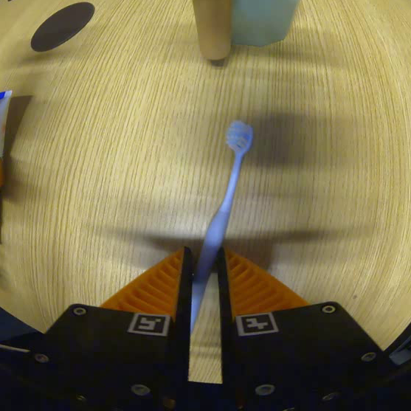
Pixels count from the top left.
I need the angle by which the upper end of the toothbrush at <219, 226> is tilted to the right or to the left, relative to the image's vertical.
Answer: right by 17°
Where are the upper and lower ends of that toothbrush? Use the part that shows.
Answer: <247, 122> and <184, 326>
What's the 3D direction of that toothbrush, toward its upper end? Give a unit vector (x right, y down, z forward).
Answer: [0.25, -0.97, 0.06]
